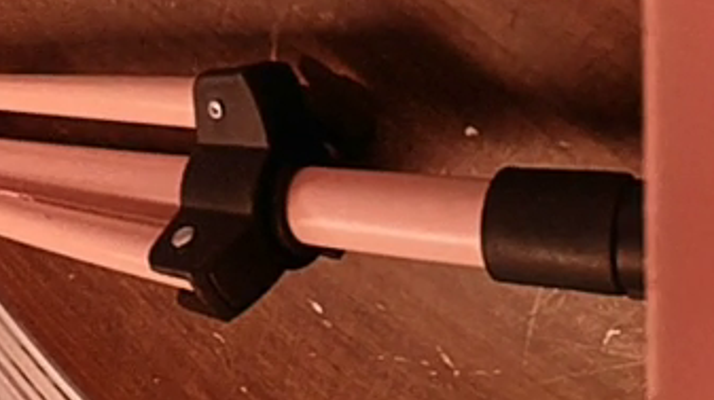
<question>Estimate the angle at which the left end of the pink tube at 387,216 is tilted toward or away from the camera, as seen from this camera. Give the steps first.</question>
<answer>Ends: left 288,202; right 486,228
Axis, right to left (right, down, forward): [-0.83, -0.10, 0.55]
Result: 31° away</answer>
